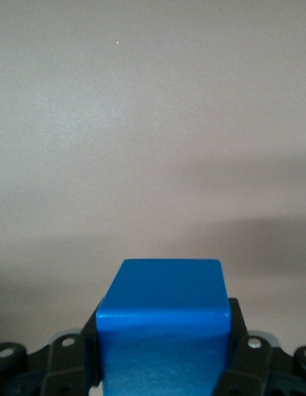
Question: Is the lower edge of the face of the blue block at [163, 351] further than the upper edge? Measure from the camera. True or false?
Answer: true

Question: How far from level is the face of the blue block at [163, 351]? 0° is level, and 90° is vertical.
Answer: 5 degrees

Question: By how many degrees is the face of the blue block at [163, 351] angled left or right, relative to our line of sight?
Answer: 2 degrees left

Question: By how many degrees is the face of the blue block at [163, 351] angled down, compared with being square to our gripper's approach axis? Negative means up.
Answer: 3

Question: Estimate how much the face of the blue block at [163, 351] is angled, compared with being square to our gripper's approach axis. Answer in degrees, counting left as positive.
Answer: -2

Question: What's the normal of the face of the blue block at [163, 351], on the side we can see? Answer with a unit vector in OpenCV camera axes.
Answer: (-0.07, 0.16, -0.98)

